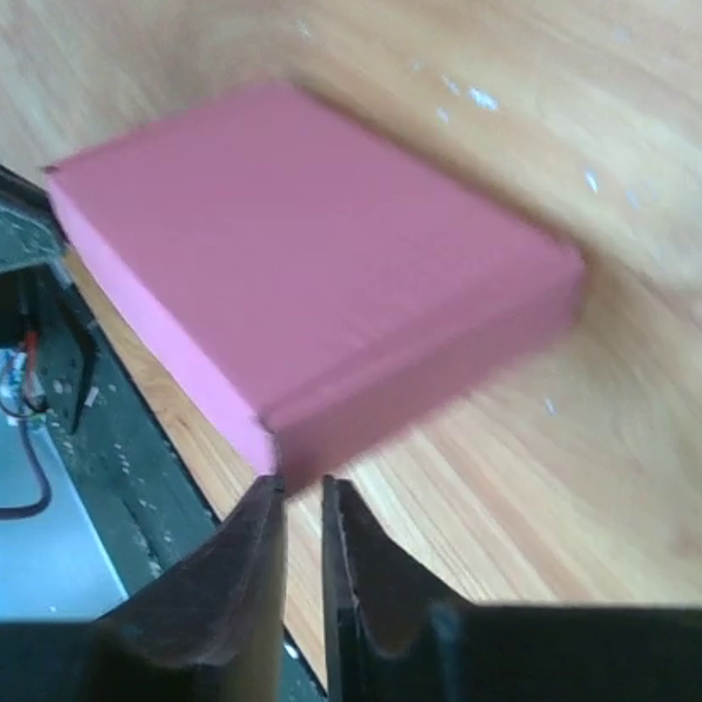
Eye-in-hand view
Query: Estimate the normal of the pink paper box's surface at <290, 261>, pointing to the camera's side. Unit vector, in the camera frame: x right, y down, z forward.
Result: [-0.02, -0.74, -0.67]
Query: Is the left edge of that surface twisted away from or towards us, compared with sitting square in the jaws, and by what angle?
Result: 3° away
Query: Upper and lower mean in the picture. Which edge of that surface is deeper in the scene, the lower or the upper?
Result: Upper
